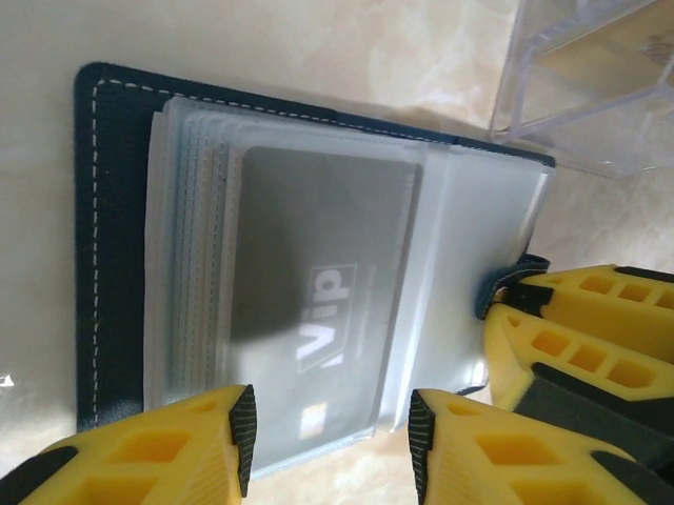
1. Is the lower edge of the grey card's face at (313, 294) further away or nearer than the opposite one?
further away
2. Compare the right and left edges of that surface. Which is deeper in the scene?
right
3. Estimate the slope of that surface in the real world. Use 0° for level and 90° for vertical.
1 deg
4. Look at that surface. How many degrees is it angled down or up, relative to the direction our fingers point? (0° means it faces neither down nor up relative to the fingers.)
5 deg up
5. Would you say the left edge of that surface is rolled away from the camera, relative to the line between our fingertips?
no
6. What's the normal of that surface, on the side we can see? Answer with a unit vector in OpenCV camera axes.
[0.56, 0.29, -0.77]
